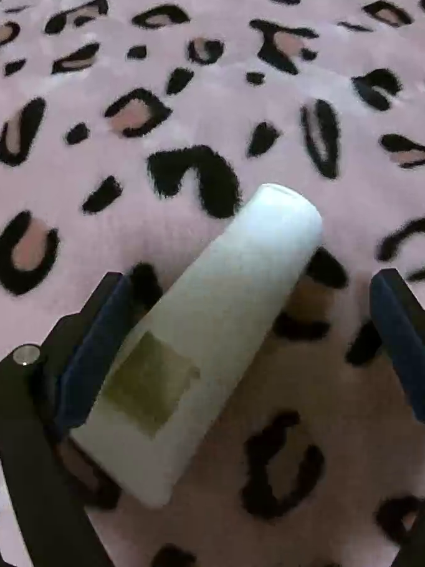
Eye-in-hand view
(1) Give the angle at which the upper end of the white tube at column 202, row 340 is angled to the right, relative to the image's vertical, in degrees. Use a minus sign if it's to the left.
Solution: 32
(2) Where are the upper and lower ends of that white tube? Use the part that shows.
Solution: column 292, row 190 and column 108, row 484
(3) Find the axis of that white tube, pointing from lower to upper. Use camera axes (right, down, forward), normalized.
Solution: (0.52, -0.84, 0.16)
